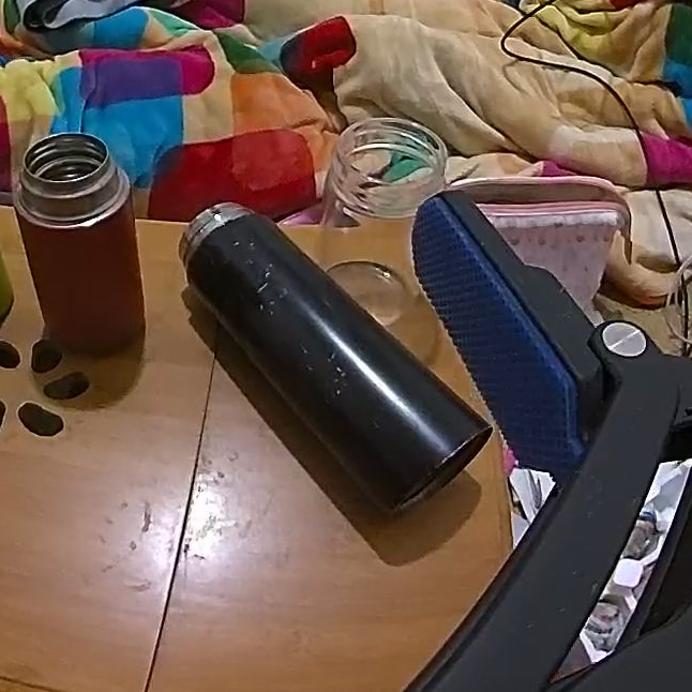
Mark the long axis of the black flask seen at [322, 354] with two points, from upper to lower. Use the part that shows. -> [199, 215] and [446, 486]
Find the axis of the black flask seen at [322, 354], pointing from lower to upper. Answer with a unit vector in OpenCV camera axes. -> x=-0.62, y=-0.66, z=0.42
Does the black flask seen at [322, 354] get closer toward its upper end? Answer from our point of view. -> No.
